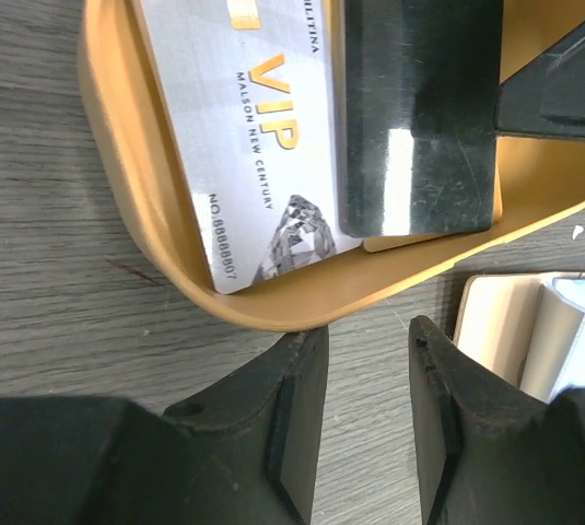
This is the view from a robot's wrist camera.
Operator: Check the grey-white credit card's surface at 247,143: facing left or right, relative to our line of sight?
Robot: right
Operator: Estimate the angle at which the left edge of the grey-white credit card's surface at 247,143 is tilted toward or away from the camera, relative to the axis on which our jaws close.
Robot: 32° toward
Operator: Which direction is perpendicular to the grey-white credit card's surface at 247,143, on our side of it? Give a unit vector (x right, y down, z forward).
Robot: (0.38, 0.16, -0.91)
